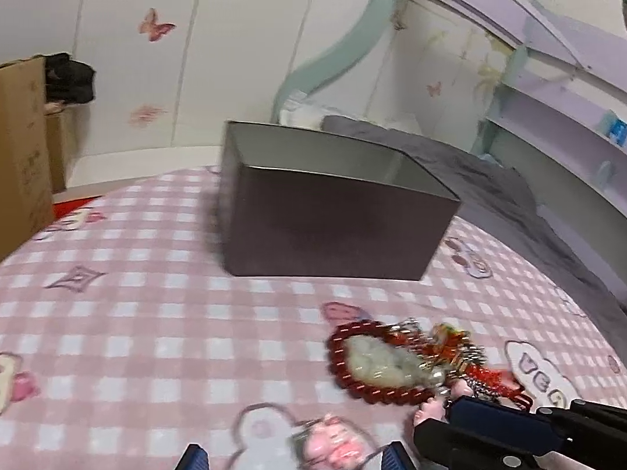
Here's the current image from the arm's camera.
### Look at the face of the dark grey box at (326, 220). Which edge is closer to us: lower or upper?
Upper.

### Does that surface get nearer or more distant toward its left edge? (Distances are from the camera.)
Nearer.

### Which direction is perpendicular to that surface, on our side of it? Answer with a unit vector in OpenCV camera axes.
x=0.28, y=0.54, z=-0.79

